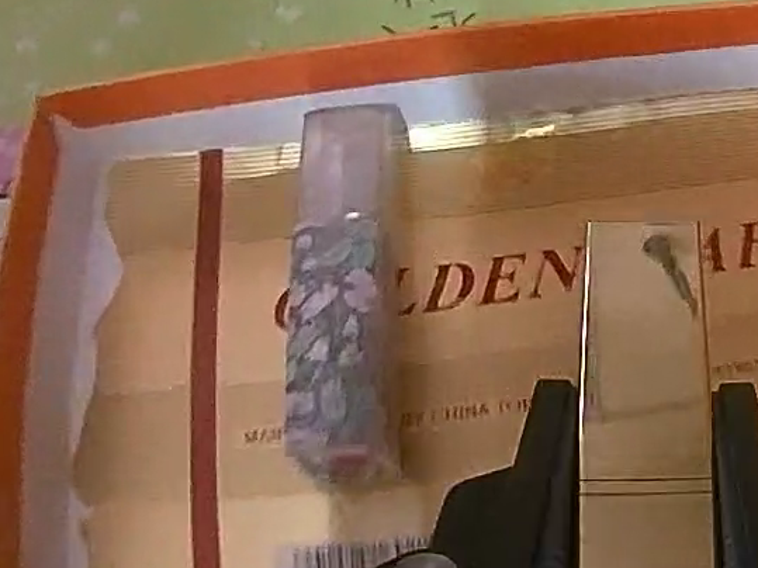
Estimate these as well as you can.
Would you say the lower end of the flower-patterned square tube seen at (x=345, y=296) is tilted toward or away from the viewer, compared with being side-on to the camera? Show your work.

Ends: lower (x=339, y=489); upper (x=361, y=103)
Axis, upper to lower (right, down, forward): (-0.04, 0.89, -0.46)
Result: toward

